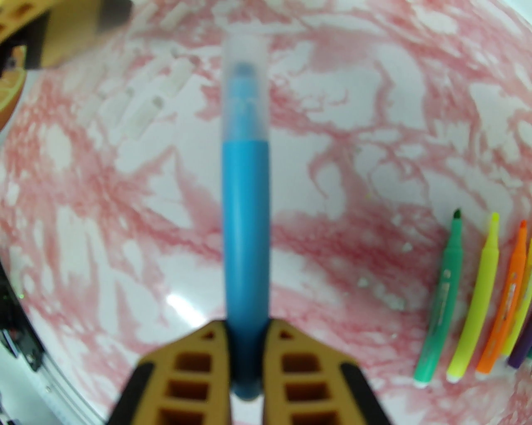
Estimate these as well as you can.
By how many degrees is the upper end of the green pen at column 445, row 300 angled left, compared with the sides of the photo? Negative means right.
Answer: -12
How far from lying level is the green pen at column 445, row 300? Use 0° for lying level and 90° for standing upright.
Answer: 1°.
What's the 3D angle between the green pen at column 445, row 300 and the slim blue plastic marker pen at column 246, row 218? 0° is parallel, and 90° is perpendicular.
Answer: 14°.
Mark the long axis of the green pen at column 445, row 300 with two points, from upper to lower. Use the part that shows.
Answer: column 456, row 209 and column 418, row 387
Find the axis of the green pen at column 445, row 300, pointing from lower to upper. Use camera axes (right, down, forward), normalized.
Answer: [0.14, -0.98, 0.10]
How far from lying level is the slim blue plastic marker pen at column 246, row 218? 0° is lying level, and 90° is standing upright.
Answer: 12°.
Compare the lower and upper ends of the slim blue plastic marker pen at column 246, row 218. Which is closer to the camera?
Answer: The upper end.
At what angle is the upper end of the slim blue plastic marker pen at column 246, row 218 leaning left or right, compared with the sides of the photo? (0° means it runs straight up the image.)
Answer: 0°.
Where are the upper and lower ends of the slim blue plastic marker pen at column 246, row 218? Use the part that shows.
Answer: column 246, row 34 and column 247, row 399
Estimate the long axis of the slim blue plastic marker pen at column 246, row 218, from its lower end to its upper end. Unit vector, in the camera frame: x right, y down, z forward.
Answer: [0.00, -1.00, -0.09]
